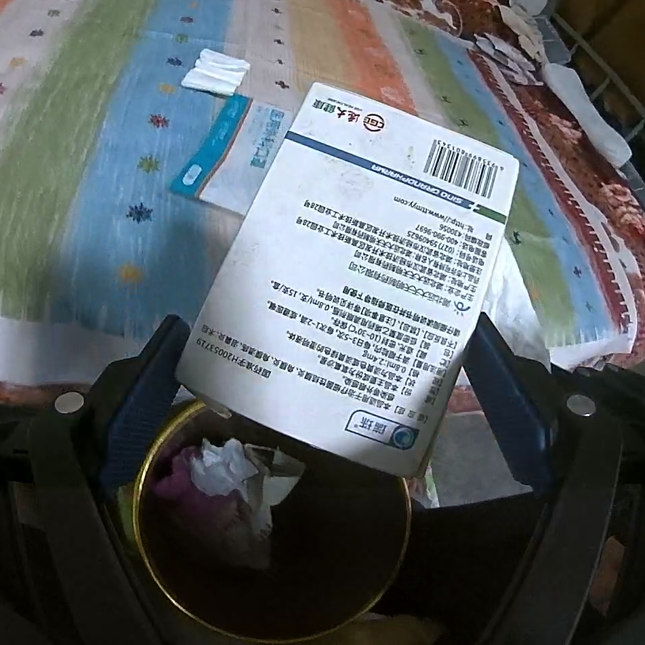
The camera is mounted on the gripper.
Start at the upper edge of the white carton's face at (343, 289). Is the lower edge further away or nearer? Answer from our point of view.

Nearer

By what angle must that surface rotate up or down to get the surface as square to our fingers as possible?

Turn it 35° down

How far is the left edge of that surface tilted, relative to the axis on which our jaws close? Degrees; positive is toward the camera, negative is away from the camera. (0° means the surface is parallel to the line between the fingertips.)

-2

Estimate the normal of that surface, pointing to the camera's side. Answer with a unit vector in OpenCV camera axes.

[-0.02, -0.08, -1.00]

